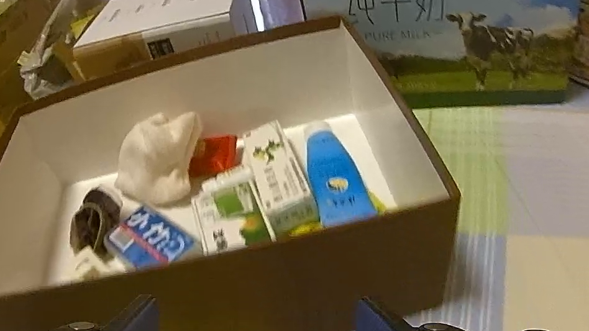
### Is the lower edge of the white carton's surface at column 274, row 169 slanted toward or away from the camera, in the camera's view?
toward

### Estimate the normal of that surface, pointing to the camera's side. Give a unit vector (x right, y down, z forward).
[-0.32, -0.75, -0.59]

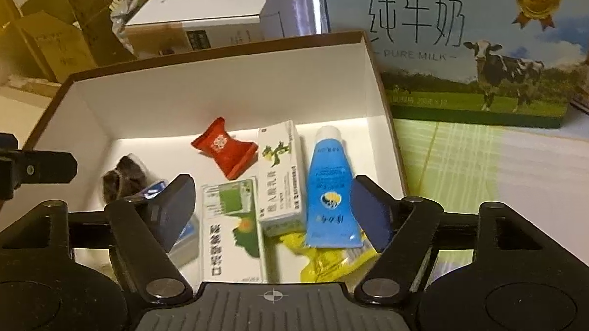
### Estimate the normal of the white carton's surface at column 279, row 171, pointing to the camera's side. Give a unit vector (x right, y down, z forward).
[-0.27, -0.68, -0.68]

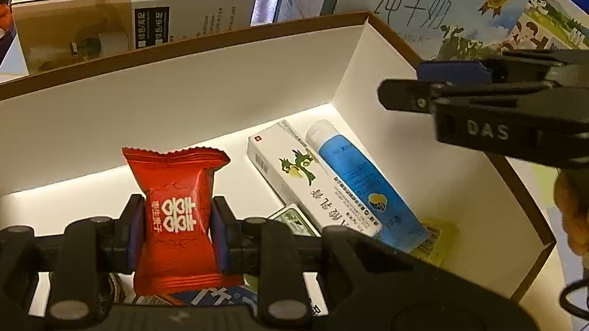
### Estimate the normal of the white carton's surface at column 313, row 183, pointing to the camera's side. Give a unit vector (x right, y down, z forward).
[0.13, -0.57, -0.81]

